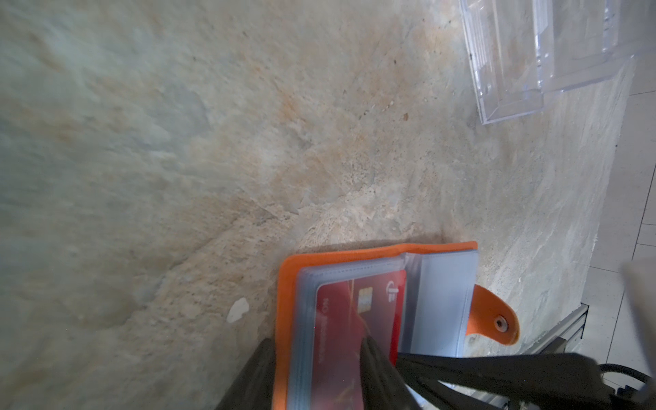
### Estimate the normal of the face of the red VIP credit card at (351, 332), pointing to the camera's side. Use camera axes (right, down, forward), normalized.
(0.53, 0.08, -0.84)

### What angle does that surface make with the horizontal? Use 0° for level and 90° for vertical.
3°

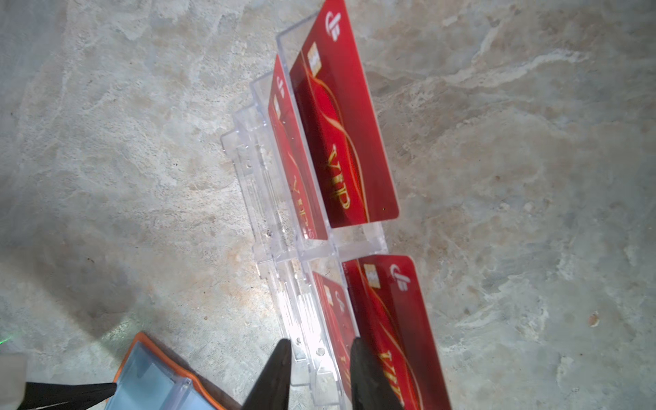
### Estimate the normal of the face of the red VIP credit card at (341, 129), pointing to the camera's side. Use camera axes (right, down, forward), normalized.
(-0.83, 0.24, -0.50)

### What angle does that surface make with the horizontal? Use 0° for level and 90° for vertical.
53°

